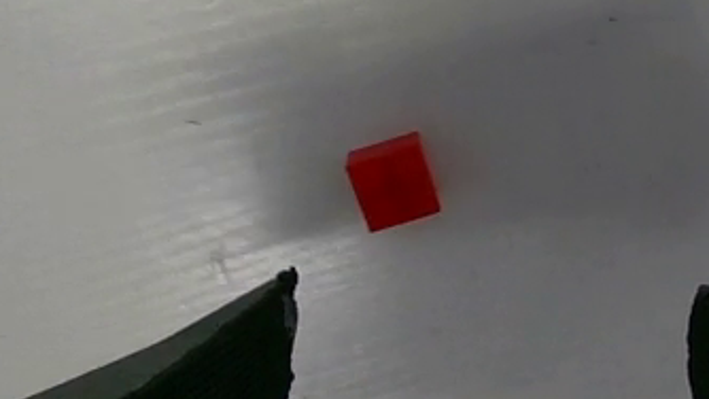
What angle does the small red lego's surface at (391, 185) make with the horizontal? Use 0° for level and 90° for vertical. 4 degrees.
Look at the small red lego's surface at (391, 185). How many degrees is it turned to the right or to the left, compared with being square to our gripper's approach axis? To the right by 12 degrees.
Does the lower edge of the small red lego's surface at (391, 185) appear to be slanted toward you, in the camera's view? No.
